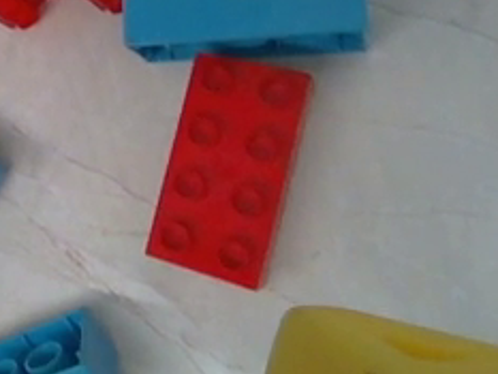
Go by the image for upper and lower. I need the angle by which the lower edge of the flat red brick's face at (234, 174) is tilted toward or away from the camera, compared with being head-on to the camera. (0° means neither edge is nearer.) Toward by 3°.
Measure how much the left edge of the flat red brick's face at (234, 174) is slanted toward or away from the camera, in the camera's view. Away by 8°.
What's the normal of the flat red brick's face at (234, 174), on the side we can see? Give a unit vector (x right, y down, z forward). x=-0.12, y=-0.05, z=-0.99
